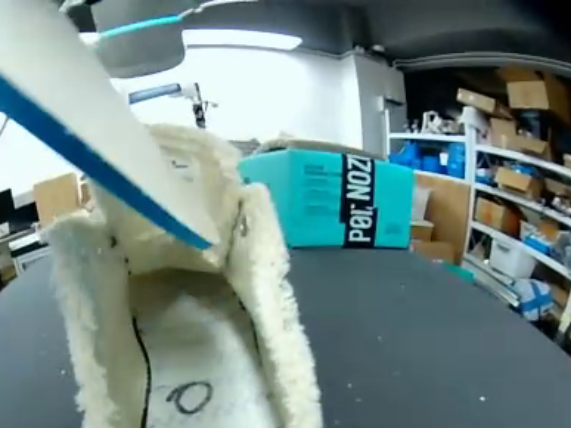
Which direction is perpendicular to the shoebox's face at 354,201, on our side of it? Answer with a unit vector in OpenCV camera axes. x=0.35, y=0.15, z=-0.92
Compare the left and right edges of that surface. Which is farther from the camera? Right.
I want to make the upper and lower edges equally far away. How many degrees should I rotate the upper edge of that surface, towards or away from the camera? Turn it away from the camera by 9 degrees.
